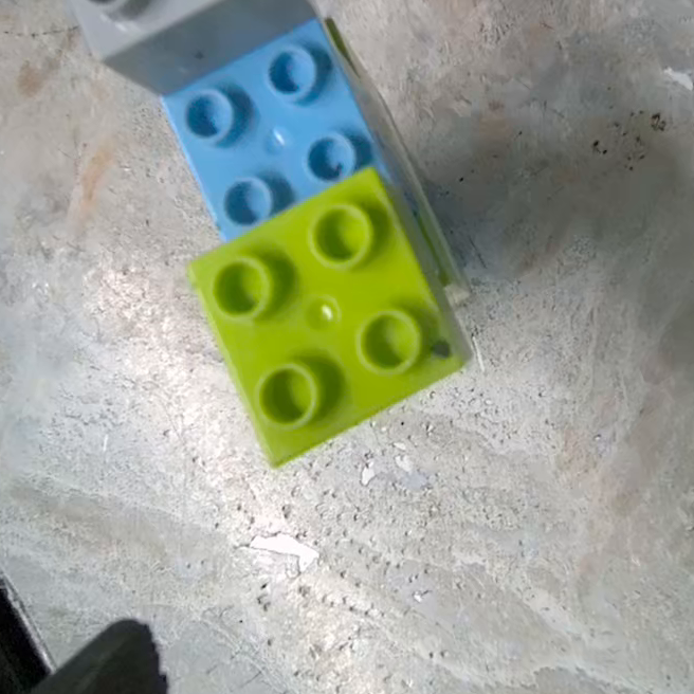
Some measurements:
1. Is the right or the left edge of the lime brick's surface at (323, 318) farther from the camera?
Left.
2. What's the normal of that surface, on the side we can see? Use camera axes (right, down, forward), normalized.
(-0.16, 0.00, -0.99)
